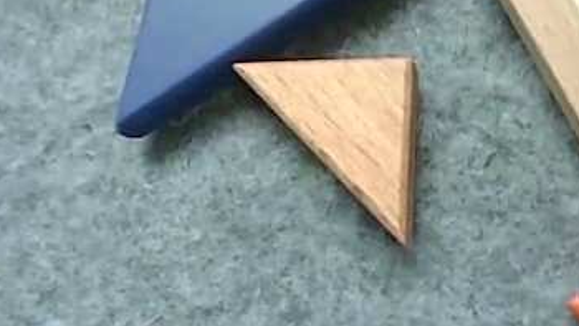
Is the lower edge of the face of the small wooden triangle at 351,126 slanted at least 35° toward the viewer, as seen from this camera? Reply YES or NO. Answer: NO
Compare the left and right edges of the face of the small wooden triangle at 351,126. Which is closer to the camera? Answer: The right edge
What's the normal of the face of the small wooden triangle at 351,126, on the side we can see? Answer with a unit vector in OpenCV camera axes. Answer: x=-0.31, y=-0.26, z=-0.91
